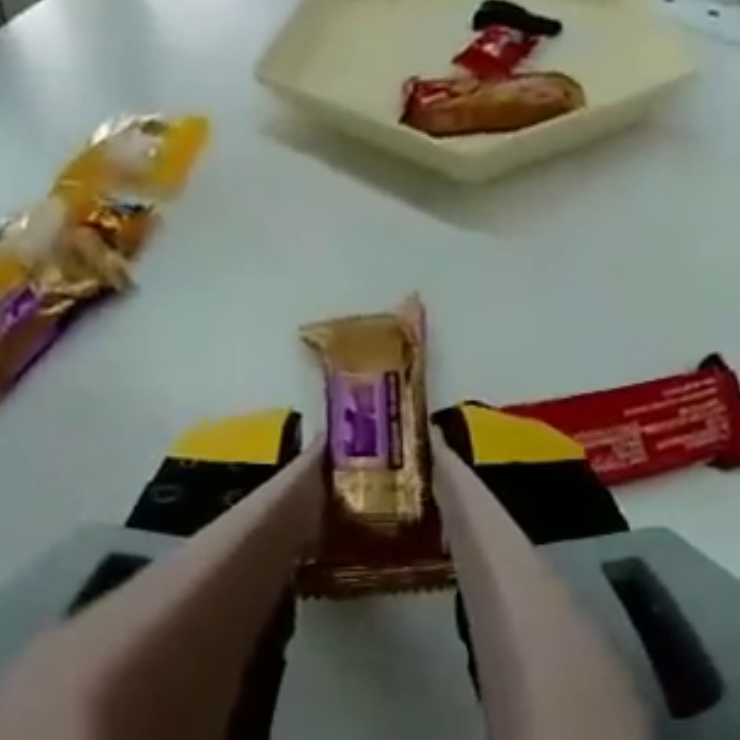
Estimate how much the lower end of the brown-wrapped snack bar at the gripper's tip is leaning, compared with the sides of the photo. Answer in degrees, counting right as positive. 2
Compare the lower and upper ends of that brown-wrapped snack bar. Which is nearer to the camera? the lower end
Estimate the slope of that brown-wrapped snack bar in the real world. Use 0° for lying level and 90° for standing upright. 13°
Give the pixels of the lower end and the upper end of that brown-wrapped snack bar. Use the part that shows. (385, 595) and (373, 298)
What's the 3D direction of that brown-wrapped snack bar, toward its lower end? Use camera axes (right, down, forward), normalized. [0.02, 0.78, -0.62]
